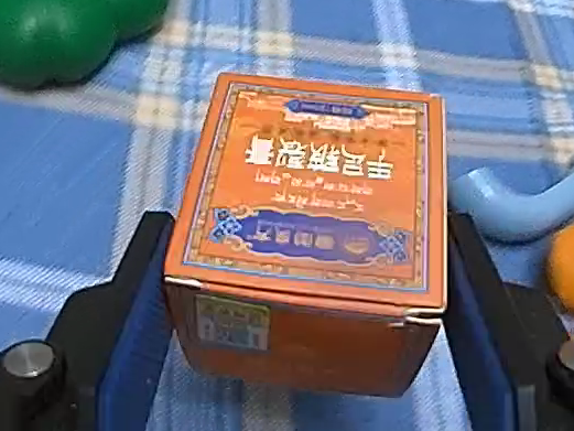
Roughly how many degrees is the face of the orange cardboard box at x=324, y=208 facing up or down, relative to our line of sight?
30° up
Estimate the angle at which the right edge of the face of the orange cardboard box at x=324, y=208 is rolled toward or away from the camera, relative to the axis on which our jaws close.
1° away
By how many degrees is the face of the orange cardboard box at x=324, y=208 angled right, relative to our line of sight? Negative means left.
3
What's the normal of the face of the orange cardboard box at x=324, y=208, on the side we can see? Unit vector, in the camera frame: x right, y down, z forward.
(0.00, -0.49, -0.87)
